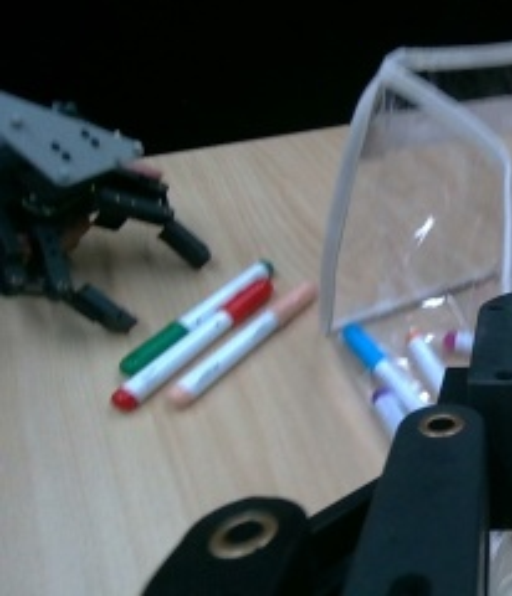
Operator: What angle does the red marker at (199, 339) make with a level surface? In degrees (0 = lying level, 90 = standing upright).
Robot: 0°
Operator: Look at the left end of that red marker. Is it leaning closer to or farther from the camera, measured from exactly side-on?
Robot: closer to the camera
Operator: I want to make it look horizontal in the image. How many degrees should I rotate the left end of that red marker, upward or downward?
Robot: turn it 38° upward
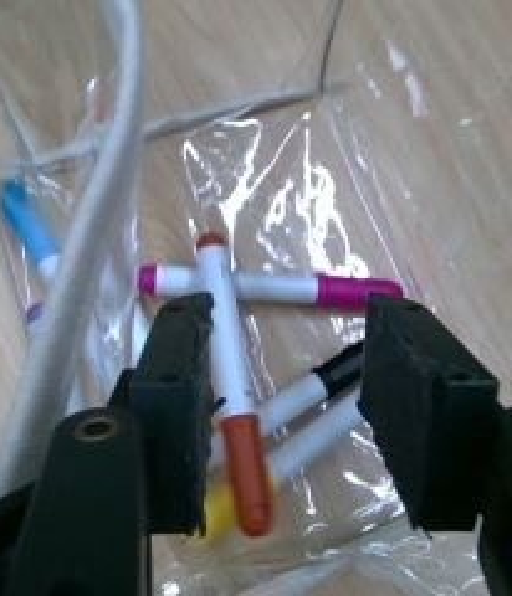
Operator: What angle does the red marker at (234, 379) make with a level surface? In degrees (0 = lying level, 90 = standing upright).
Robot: 10°
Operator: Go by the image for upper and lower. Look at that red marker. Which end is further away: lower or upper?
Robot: the upper end
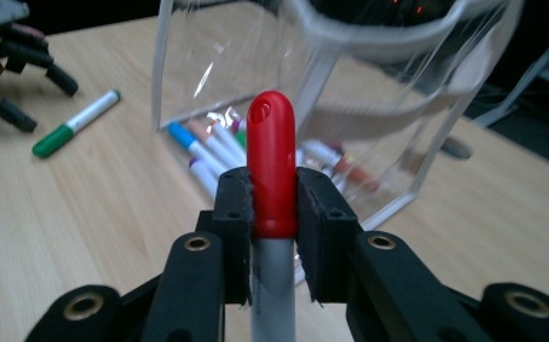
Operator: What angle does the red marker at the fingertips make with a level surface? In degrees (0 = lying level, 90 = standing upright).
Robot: 36°
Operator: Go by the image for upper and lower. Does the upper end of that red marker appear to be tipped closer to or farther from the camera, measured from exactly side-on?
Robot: farther from the camera
